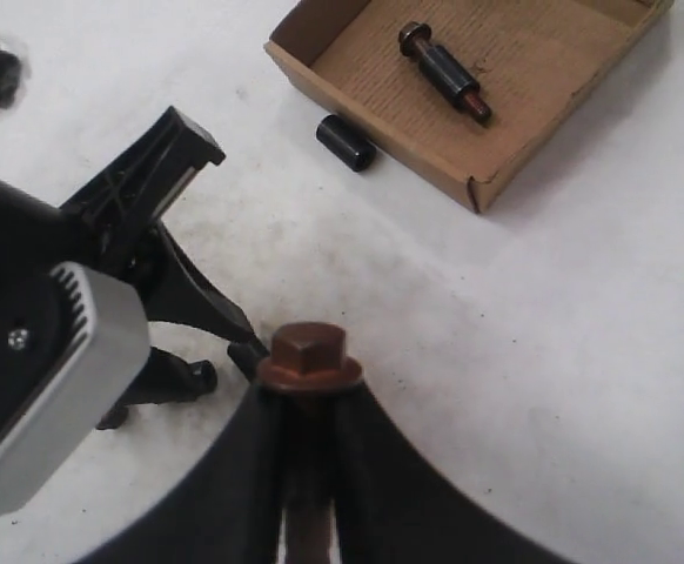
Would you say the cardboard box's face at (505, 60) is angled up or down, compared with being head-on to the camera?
Up.
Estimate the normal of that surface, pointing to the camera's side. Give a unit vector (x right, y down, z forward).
[-0.29, -0.28, -0.92]
